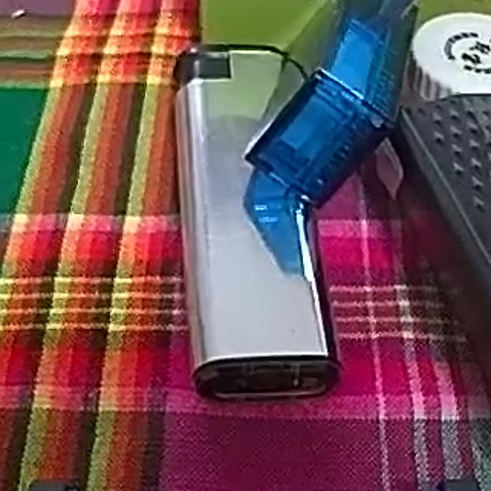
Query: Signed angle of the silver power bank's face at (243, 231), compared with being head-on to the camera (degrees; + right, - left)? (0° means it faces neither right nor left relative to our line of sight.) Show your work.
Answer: Normal (right, down, forward): [0.01, -0.66, -0.75]
Result: 0
